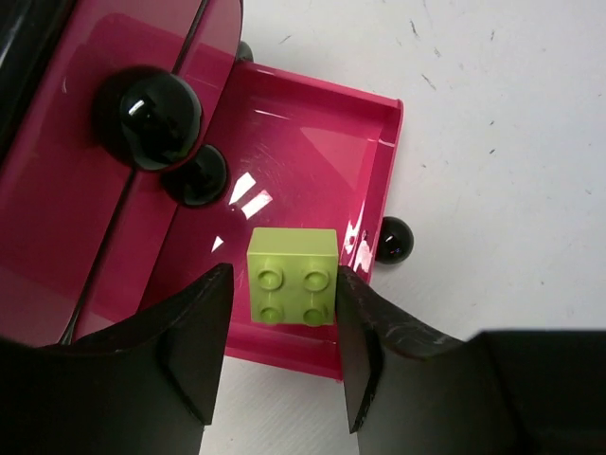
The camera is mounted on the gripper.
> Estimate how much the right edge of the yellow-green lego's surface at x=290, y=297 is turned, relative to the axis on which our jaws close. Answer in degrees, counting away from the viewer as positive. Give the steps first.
Normal (right, down, forward): [-0.02, 0.35, -0.94]
Line between the fingertips: [1.00, 0.00, 0.01]
Result: -2
